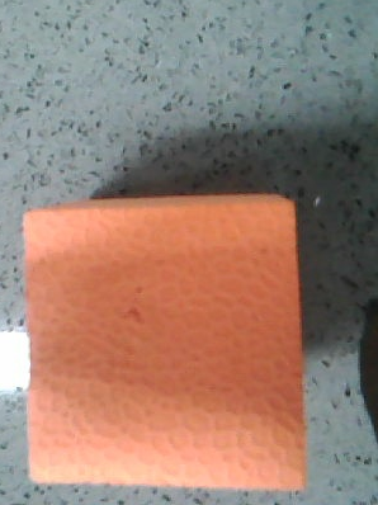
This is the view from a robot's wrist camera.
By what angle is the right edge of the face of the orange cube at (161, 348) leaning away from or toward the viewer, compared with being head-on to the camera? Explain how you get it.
Normal (right, down, forward): [-0.08, 0.11, -0.99]
Result: toward by 7°
